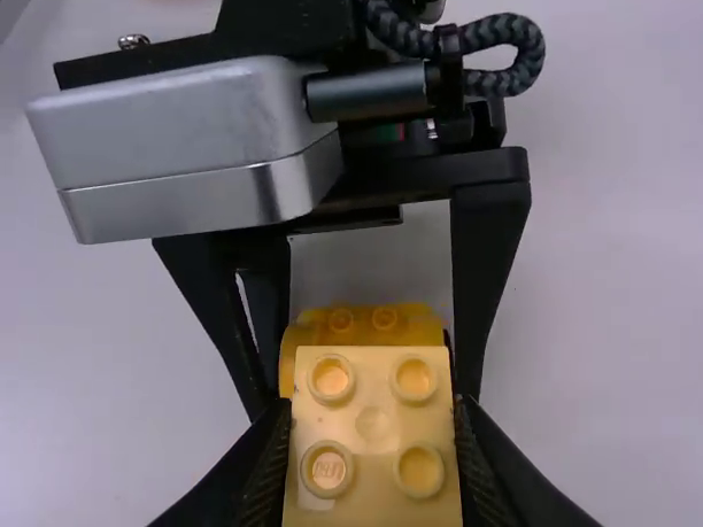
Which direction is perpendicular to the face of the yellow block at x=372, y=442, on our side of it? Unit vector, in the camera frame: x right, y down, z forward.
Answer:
[-0.04, -0.49, -0.87]
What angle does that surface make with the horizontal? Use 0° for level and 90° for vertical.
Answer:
5 deg
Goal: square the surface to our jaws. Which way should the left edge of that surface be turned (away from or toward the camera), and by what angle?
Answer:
0 deg
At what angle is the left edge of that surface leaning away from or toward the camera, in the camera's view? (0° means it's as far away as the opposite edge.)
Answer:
0 deg
